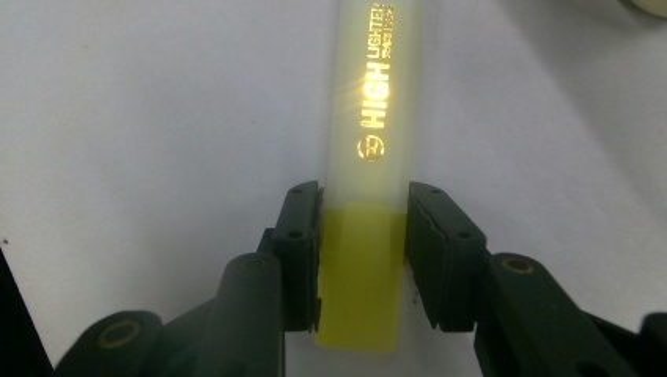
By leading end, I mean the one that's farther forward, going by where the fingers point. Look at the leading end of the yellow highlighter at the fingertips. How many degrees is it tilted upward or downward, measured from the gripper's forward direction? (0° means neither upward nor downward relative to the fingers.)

Up by 67°.

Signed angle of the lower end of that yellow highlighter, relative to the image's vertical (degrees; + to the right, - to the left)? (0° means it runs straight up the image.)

-4

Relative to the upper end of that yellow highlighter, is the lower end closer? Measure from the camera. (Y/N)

Y

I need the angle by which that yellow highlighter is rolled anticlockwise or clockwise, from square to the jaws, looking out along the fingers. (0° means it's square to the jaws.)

Clockwise by 4°.

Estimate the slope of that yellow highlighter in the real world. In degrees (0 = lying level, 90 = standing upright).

2°.

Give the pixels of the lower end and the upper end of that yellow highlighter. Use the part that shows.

(355, 350) and (379, 0)

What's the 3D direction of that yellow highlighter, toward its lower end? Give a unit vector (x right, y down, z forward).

[-0.08, 0.99, -0.09]

